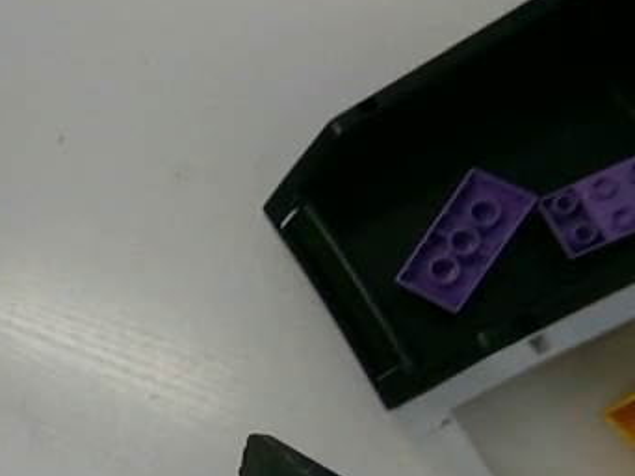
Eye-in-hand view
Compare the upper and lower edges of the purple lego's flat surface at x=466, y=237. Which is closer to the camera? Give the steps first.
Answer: Normal (right, down, forward): x=-0.15, y=-0.36, z=-0.92
Result: lower
